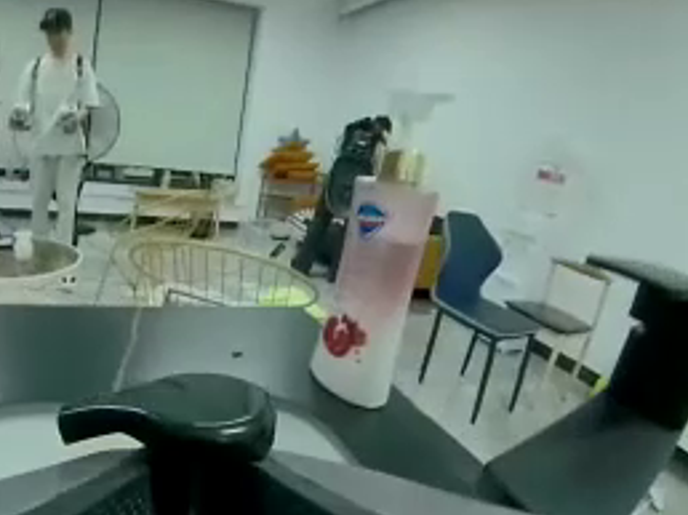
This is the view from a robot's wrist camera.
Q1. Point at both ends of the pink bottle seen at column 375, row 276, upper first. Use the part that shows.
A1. column 400, row 148 and column 343, row 400

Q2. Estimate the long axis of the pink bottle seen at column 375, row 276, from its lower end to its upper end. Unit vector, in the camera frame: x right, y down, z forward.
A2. [0.19, -0.96, -0.18]

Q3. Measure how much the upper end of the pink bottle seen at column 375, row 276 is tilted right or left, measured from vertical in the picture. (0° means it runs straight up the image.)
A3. 13 deg right.

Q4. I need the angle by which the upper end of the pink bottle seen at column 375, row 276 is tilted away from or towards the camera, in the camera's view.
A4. 13 deg towards the camera.

